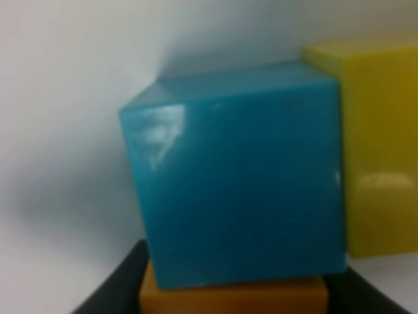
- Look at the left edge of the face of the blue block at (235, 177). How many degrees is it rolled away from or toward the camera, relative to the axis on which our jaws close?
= away from the camera by 1 degree
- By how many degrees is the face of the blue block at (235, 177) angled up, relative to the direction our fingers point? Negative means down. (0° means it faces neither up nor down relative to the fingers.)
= 2
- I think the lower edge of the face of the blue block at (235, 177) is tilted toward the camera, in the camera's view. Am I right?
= no
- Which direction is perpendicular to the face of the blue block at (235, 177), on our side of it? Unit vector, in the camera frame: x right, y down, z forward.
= x=-0.01, y=0.34, z=-0.94
